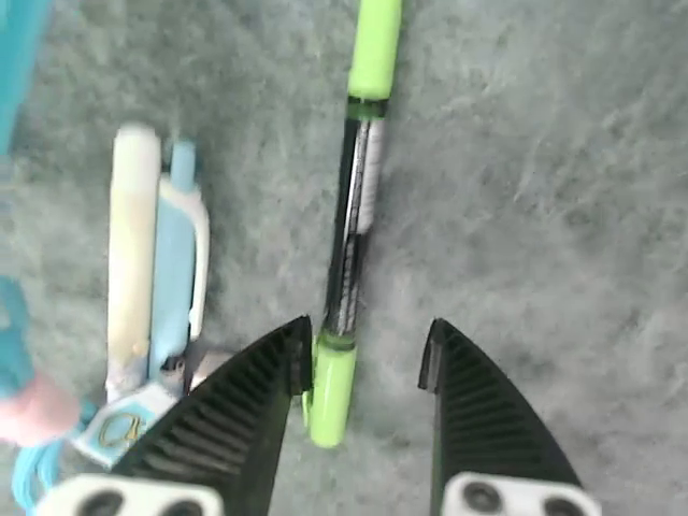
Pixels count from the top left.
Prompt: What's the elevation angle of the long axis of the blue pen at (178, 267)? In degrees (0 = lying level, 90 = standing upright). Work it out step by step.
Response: Ends: lower (167, 396); upper (187, 141)
Axis, upper to lower (right, down, forward): x=-0.20, y=0.91, z=0.37
Up: x=-0.05, y=0.41, z=-0.91
Result: 3 degrees

